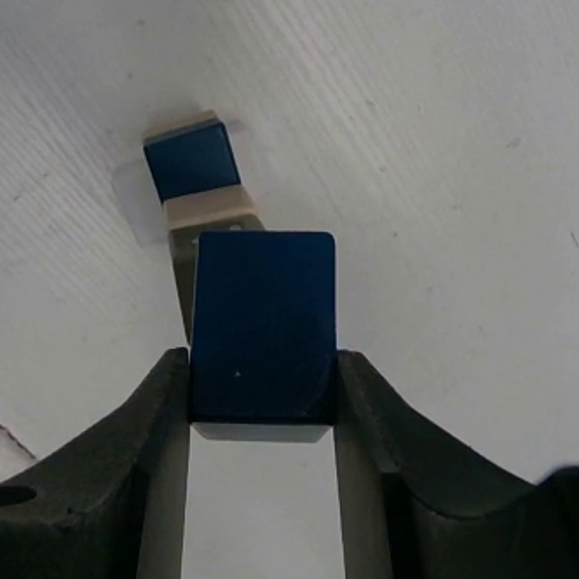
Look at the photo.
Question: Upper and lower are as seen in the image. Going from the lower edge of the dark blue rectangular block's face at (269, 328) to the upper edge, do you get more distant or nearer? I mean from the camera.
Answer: more distant

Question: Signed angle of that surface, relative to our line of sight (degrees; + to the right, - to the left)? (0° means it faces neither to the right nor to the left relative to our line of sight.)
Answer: 2

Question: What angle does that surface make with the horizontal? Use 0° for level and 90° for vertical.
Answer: 41°

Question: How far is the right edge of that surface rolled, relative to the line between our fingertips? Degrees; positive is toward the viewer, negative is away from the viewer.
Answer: -2

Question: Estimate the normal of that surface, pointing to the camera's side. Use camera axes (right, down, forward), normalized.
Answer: (0.06, -0.29, -0.96)

